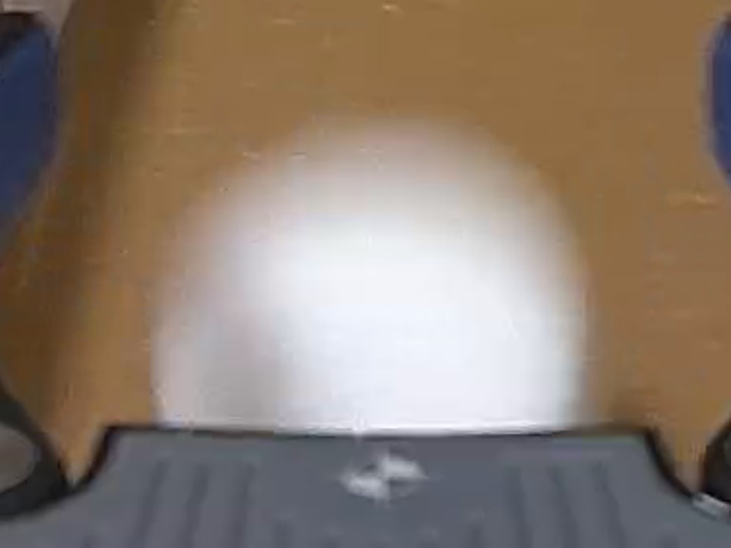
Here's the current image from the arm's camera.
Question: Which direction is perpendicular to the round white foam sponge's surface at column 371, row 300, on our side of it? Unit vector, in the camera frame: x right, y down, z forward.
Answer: (0.06, -0.61, -0.79)

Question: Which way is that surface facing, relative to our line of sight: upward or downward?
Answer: Upward

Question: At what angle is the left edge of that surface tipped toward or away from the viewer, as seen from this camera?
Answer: Toward the viewer by 4 degrees

